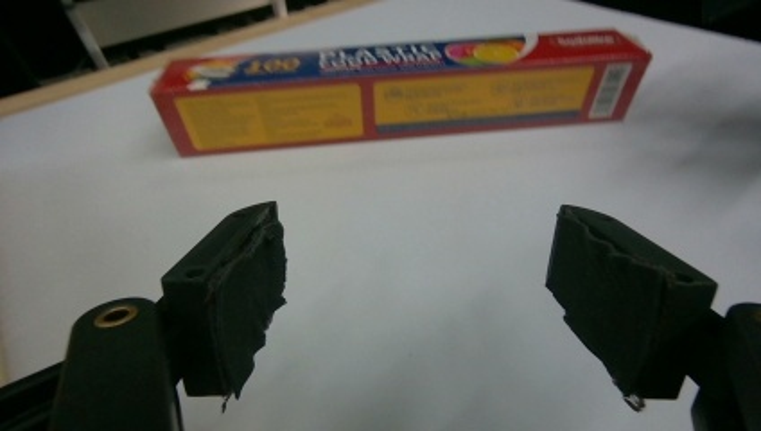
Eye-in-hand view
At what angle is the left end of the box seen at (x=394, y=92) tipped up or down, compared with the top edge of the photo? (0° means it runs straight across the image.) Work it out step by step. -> Ends: left (x=156, y=115); right (x=649, y=69)
Result: 5 deg down
